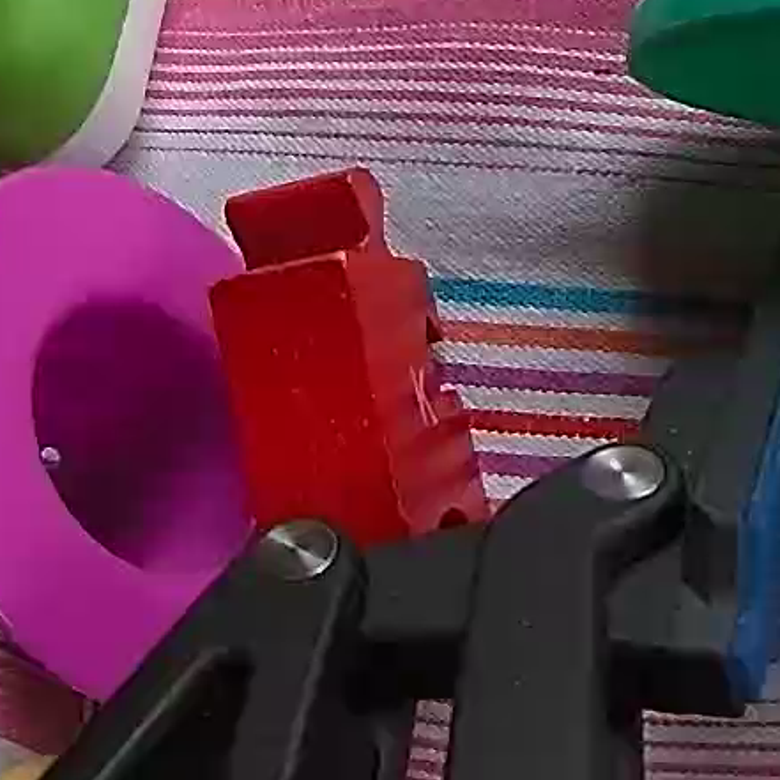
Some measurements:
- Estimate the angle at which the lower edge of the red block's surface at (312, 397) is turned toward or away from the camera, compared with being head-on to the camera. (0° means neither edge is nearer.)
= 3 degrees away.
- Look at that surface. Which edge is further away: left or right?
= Left.
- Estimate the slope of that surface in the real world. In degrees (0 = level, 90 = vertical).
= 10 degrees.
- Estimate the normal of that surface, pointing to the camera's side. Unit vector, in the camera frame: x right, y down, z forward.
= x=-0.37, y=0.05, z=-0.93
